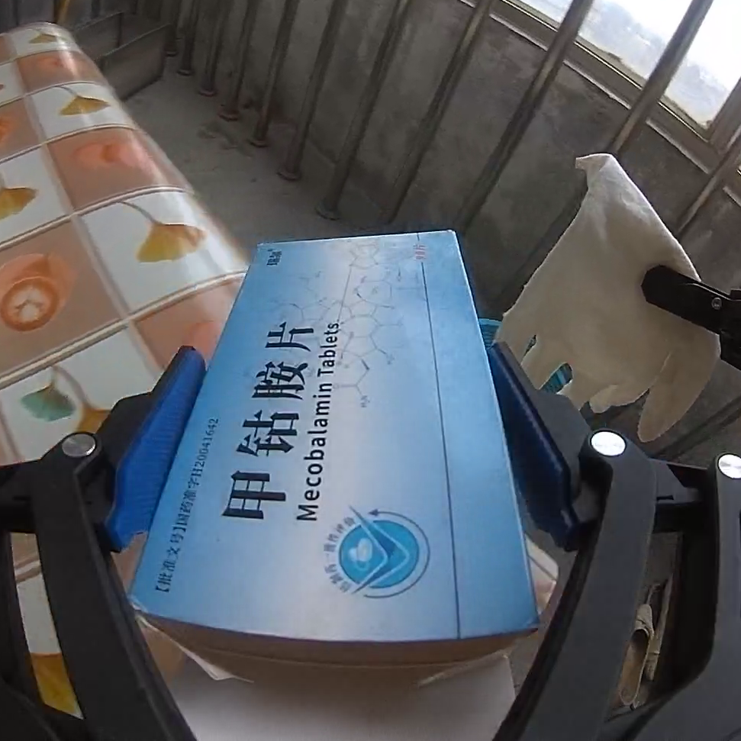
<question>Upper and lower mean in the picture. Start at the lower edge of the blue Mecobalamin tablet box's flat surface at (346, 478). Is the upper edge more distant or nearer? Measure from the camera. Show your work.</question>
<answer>Normal (right, down, forward): x=-0.08, y=-0.71, z=-0.70
Result: More distant</answer>
